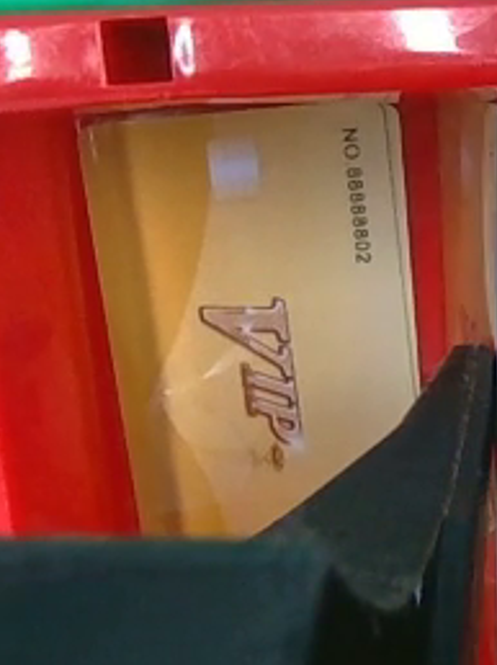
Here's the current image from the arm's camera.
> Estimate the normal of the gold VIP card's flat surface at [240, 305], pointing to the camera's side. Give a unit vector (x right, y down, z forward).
x=-0.13, y=0.26, z=-0.96
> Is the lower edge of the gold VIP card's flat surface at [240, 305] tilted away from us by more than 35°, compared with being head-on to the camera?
no
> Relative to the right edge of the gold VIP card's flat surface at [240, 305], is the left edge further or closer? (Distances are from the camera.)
further
